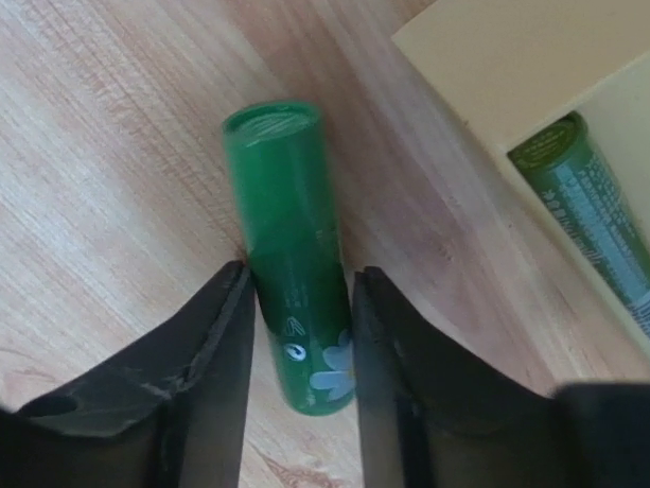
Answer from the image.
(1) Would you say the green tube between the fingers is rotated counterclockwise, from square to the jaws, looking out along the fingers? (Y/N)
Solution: Y
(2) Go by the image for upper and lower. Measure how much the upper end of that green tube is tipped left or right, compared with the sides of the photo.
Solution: 9 degrees left.
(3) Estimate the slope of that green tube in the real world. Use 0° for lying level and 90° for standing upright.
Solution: 4 degrees.
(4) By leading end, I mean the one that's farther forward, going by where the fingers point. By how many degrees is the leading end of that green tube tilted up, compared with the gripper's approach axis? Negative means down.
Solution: 62
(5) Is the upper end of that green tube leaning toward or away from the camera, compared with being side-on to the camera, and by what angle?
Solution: 29 degrees toward.
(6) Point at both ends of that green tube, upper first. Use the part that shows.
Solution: [272, 102] and [323, 414]
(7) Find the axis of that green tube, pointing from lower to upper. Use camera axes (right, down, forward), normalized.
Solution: x=-0.13, y=-0.89, z=-0.44
